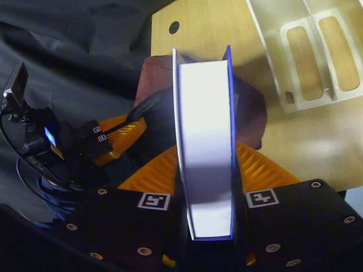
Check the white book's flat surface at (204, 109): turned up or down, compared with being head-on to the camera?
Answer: Down
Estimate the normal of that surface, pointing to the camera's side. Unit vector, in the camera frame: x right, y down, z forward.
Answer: (-0.16, 0.30, -0.94)
